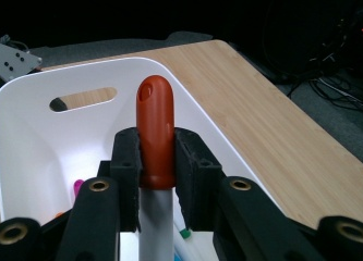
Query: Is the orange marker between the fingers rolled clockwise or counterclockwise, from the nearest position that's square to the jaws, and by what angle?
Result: counterclockwise by 1 degree
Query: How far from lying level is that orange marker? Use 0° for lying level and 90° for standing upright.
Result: 26 degrees
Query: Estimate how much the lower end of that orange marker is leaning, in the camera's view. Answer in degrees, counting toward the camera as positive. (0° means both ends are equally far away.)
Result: 13
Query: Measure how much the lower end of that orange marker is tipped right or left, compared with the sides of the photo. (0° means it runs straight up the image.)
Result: right by 1 degree
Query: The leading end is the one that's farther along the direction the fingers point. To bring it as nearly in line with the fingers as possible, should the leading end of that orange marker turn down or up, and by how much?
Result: turn it down by 60 degrees
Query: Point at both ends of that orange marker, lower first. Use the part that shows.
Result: (158,189) and (155,75)
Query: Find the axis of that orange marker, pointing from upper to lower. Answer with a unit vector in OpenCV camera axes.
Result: (0.05, 0.98, -0.21)
